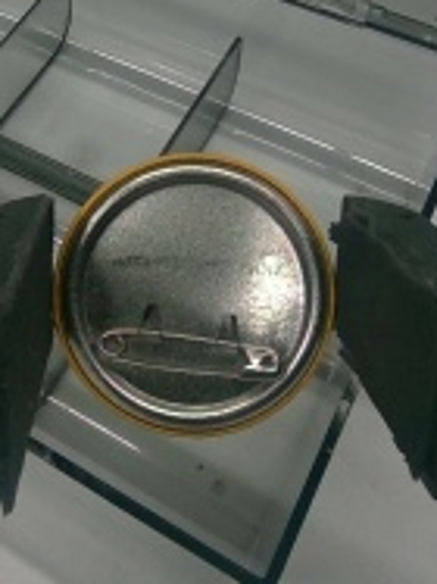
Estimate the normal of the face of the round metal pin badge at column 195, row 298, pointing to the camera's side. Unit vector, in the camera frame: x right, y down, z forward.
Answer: (0.02, -0.01, -1.00)
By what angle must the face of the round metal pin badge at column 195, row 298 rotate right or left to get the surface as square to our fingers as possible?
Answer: turn it right by 7°
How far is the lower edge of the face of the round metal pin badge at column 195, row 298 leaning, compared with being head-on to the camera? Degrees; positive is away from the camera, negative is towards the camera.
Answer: 0
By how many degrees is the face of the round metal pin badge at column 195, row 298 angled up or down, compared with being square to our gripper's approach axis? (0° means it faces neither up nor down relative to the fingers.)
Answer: up by 25°
